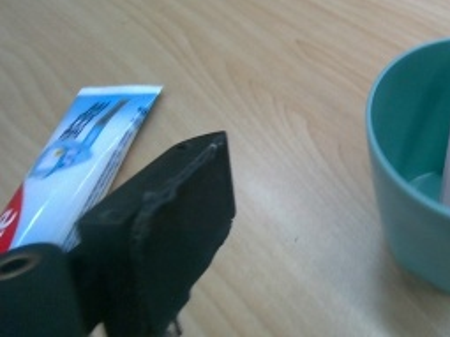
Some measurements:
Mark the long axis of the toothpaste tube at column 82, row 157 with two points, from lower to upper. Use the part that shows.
column 20, row 257 and column 133, row 74
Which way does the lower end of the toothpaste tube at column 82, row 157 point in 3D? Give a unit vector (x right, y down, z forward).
[-0.16, 0.76, -0.63]
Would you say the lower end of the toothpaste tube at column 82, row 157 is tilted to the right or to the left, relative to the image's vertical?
left
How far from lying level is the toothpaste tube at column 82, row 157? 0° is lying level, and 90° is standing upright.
8 degrees
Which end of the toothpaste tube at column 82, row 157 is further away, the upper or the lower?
upper
